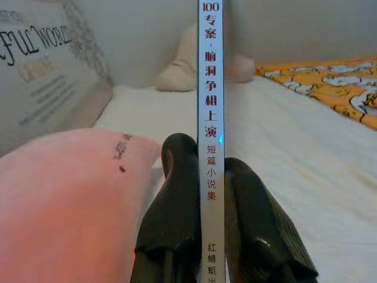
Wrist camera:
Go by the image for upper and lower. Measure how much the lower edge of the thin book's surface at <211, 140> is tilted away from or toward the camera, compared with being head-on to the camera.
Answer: 7° toward
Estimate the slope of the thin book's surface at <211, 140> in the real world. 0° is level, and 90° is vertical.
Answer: 56°
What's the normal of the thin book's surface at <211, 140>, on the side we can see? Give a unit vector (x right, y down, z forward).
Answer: (-0.16, -0.11, -0.98)
